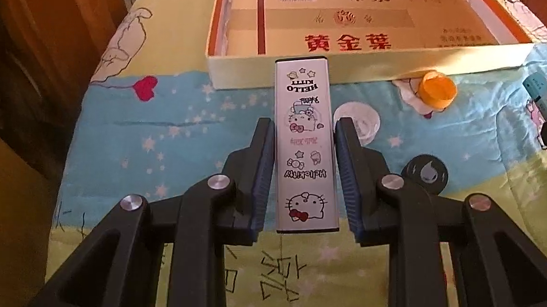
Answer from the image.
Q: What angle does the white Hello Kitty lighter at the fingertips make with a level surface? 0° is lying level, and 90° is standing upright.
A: 12 deg.
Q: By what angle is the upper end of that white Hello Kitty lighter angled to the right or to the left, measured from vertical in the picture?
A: 1 deg to the left.
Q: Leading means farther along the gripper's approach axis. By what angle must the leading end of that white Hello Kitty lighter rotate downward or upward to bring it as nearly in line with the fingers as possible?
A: Turn it 40 deg downward.
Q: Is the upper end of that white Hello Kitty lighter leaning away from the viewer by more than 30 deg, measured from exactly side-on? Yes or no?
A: No.
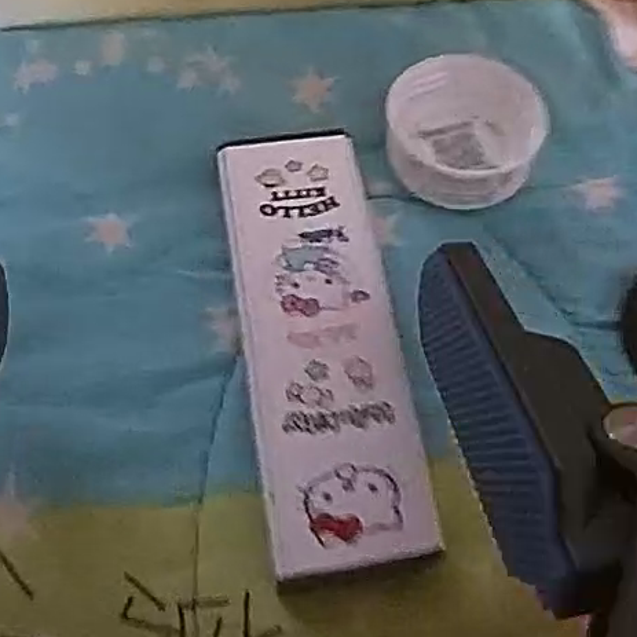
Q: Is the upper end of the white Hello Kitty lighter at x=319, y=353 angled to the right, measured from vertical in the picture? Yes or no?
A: No.
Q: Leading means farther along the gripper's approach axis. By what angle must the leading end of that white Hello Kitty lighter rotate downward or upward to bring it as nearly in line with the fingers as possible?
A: Turn it 32 deg downward.
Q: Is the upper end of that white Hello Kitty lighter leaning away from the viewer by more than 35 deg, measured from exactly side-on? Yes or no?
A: No.
